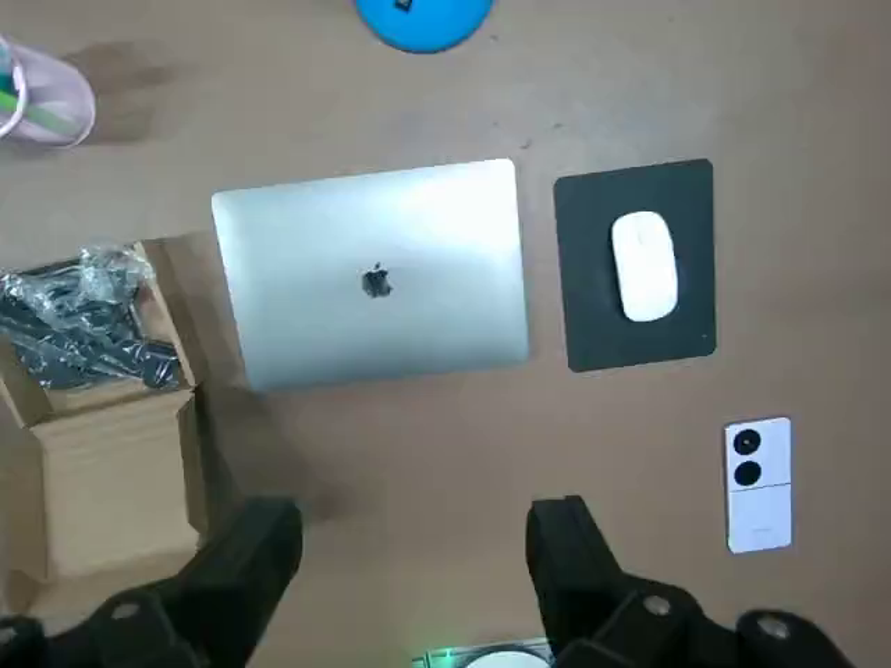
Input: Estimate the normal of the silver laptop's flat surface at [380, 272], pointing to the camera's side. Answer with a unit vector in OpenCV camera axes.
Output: [0.00, 0.23, -0.97]
